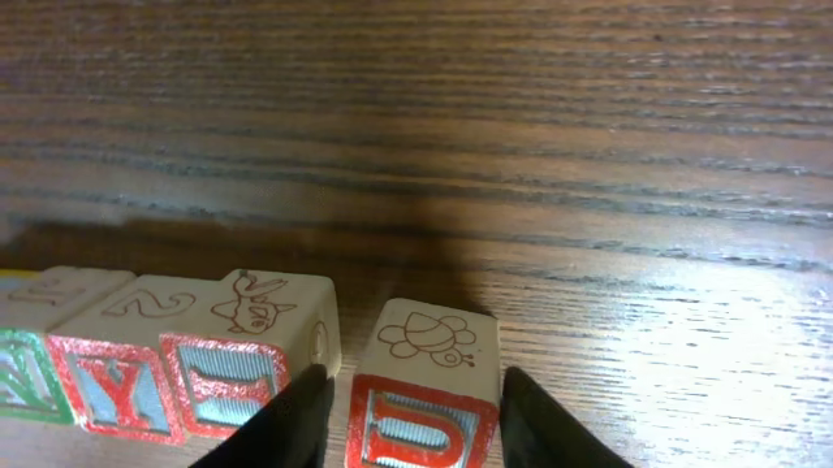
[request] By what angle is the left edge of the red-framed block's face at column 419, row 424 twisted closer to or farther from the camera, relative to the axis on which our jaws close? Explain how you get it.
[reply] Normal (right, down, forward): (-0.18, 0.25, -0.95)
Line between the fingertips: (1.00, 0.01, 0.00)
Result: Farther from the camera by 10°.
